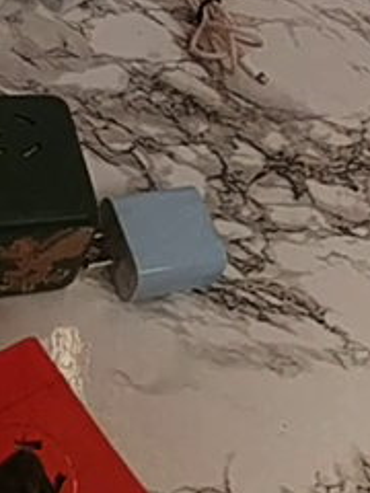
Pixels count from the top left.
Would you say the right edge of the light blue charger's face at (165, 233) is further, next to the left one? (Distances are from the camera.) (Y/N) Y
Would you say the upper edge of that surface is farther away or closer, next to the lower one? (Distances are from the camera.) farther away
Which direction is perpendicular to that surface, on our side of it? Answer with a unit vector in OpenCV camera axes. (0.35, -0.48, -0.81)
